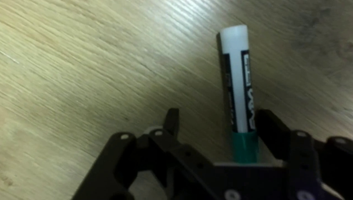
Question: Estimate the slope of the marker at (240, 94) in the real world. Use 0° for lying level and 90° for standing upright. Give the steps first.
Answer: Ends: lower (246, 162); upper (234, 26)
Axis, upper to lower (right, down, forward): x=0.13, y=0.99, z=0.11
Up: x=0.02, y=0.17, z=-0.98
Result: 3 deg.

